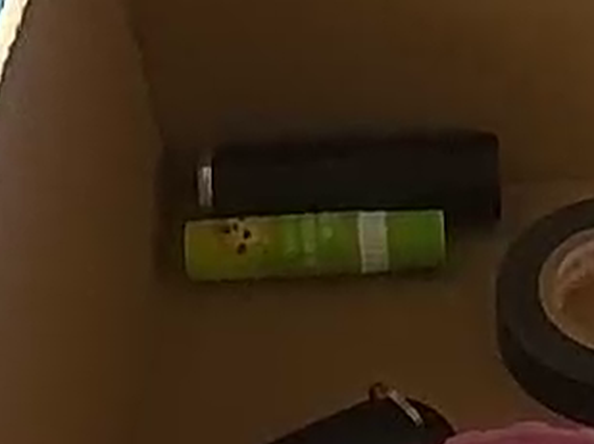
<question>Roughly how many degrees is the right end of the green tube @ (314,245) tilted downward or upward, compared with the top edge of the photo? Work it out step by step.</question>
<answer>Ends: right (445,237); left (182,253)
Result: up by 3°</answer>
